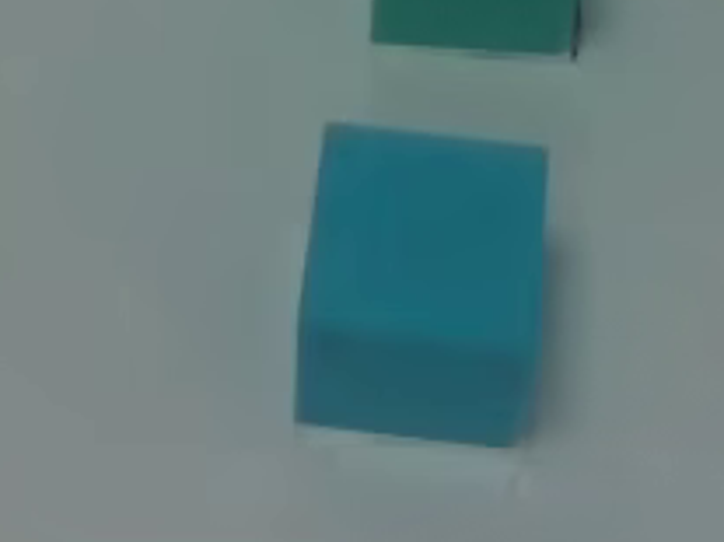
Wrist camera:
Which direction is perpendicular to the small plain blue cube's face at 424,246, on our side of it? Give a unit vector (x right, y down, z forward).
[0.04, -0.40, -0.91]
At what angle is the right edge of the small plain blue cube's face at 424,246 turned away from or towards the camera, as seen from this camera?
away by 4°
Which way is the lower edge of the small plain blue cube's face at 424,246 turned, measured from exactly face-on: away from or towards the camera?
towards
